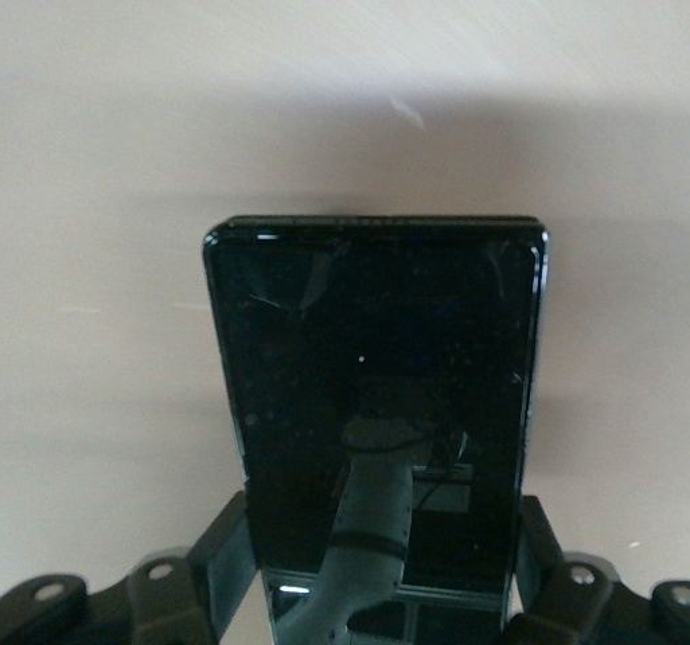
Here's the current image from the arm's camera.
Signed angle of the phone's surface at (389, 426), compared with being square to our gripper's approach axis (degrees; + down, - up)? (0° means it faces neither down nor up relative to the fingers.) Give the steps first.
Normal (right, down, forward): x=-0.21, y=0.37, z=-0.91
Fingers: x=0.14, y=-0.11, z=0.98
Result: 15

